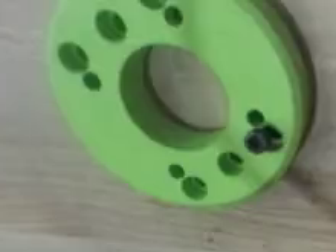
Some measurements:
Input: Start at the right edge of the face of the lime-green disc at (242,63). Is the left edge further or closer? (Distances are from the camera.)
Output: further
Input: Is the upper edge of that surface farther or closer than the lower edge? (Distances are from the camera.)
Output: closer
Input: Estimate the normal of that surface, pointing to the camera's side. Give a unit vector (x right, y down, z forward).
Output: x=-0.39, y=0.37, z=-0.84
